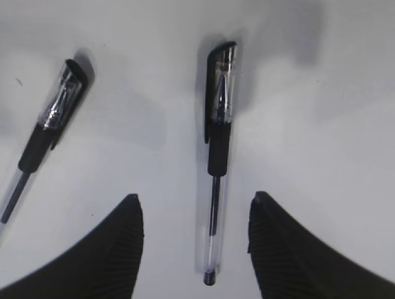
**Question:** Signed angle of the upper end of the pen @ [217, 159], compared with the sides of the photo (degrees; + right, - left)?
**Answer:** 2

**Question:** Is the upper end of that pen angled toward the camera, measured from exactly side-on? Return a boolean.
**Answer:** true

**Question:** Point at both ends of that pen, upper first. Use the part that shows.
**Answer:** [221, 41] and [213, 285]

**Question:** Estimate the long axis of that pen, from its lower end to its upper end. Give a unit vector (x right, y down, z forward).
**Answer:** (0.00, -0.86, -0.50)

